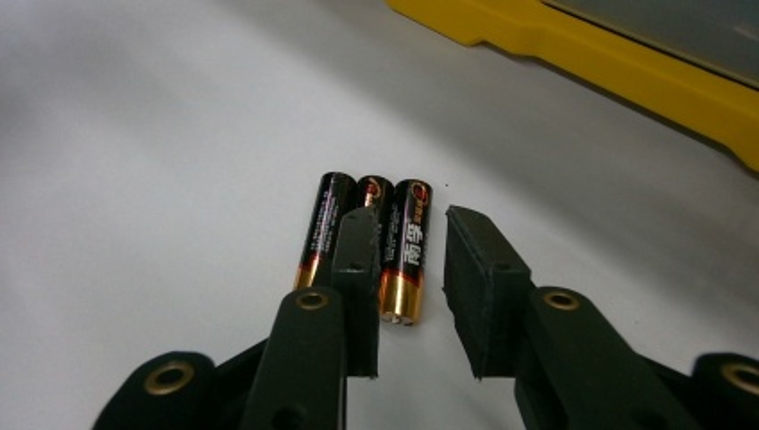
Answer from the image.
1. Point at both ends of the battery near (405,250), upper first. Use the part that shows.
(414,179) and (395,323)
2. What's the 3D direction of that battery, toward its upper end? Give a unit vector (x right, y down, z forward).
(0.15, -0.88, 0.45)
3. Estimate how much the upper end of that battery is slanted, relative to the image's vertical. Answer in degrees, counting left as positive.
-7
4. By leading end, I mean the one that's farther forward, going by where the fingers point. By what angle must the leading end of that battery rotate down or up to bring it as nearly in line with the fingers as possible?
Turn it 45 degrees down.
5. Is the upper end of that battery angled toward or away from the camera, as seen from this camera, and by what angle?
23 degrees away from the camera.
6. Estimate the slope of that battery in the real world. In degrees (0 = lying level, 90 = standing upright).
0 degrees.
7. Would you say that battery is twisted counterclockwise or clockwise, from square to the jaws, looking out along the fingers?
Clockwise.
